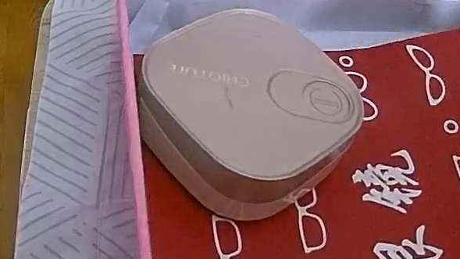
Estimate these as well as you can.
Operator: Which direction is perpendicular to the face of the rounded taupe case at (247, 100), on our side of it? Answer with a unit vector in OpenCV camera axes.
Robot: x=0.26, y=-0.57, z=-0.78
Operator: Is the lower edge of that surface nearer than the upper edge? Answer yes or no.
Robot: Yes.
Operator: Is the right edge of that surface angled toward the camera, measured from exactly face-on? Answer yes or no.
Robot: No.
